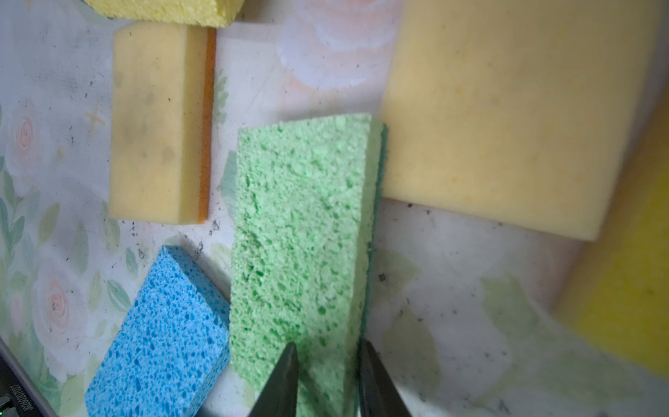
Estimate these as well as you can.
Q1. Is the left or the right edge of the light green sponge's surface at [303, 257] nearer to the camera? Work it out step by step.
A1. Normal (right, down, forward): (-0.56, 0.01, -0.83)
Result: the right edge

